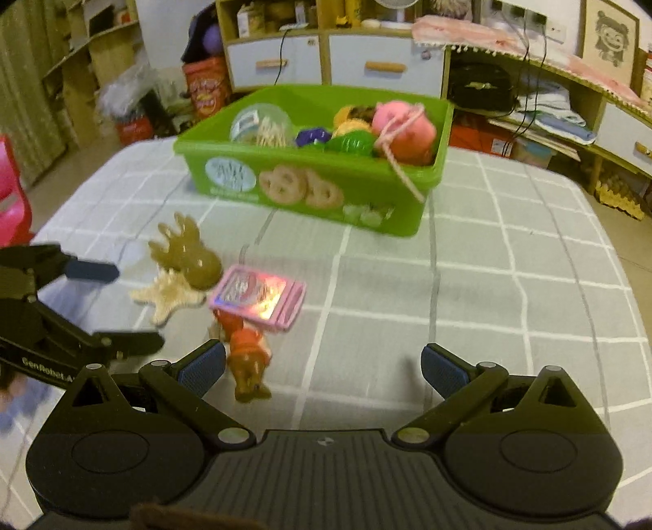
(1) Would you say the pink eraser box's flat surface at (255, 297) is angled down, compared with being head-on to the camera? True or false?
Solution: false
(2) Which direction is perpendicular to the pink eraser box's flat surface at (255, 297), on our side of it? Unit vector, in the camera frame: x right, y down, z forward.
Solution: x=-0.05, y=-0.65, z=-0.76
